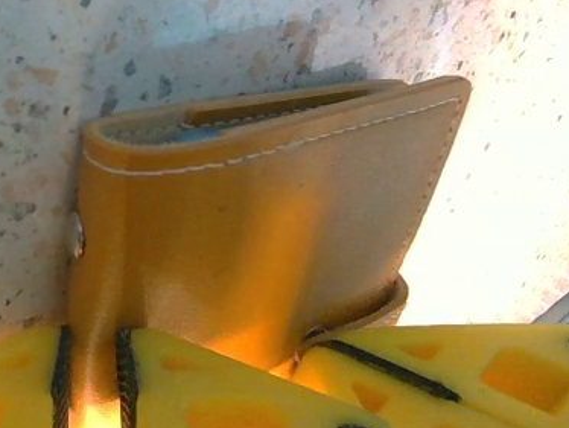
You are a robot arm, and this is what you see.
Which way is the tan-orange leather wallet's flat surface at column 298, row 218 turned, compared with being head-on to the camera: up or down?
down
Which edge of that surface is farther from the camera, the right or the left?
the right edge
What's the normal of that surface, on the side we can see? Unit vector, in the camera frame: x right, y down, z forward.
(0.70, 0.47, -0.53)
